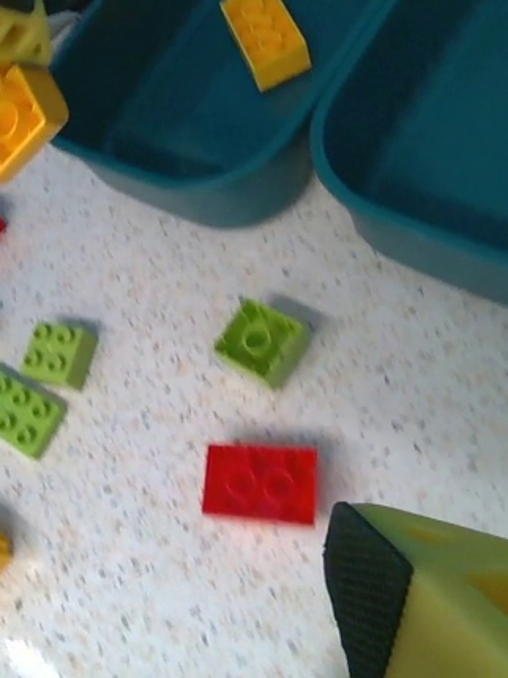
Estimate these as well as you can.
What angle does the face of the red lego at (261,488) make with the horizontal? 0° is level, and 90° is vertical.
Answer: 3°
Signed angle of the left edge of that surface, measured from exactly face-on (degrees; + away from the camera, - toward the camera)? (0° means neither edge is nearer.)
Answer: 12
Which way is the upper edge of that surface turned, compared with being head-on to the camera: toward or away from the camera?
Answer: away from the camera
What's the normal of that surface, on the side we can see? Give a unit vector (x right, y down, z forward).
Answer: x=-0.22, y=-0.38, z=-0.90
